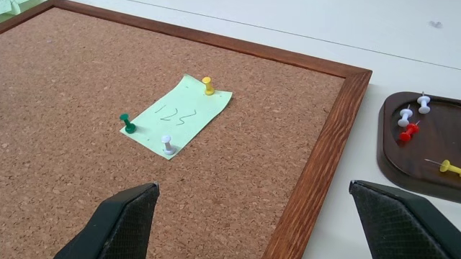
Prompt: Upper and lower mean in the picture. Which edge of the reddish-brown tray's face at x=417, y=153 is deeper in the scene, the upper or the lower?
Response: the upper edge

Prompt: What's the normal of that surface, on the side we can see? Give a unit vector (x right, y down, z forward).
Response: x=-0.05, y=-0.73, z=-0.68

